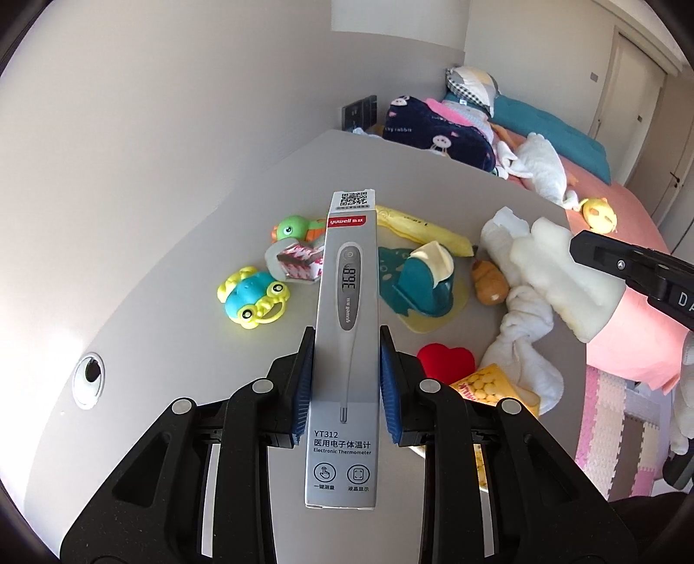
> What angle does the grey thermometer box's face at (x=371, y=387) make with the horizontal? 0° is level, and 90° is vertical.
10°
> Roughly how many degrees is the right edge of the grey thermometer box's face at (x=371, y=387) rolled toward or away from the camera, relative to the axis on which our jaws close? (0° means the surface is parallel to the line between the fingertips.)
7° toward
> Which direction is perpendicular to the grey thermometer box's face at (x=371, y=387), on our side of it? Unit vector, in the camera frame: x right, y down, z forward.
(-0.11, -0.49, -0.86)
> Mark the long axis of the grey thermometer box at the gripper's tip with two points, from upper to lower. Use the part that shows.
(x=354, y=188) and (x=337, y=509)
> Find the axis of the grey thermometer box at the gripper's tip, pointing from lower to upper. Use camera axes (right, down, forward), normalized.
(0.05, -0.87, 0.49)
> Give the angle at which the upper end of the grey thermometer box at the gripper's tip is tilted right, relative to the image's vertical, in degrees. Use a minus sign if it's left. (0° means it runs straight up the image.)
3
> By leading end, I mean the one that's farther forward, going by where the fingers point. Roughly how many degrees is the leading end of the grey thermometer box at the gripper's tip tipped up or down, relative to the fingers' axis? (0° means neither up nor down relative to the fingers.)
44° up
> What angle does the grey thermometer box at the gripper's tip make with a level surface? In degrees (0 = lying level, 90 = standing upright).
7°
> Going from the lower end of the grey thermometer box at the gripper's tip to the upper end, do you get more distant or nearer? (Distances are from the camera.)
More distant
